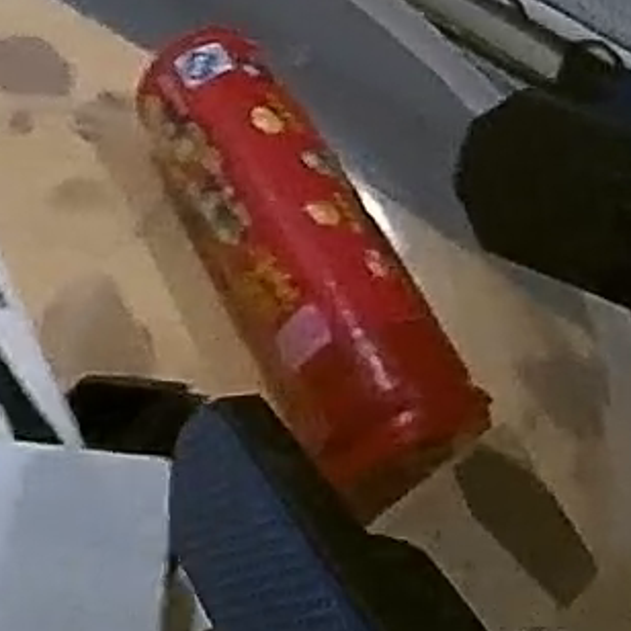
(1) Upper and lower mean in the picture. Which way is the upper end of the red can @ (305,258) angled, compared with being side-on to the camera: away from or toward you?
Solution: away
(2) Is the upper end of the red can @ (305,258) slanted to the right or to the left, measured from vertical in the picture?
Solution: left
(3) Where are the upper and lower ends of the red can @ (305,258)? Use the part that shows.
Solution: (172,38) and (426,483)
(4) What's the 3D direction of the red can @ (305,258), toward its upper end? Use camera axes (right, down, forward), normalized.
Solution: [-0.47, -0.81, 0.36]
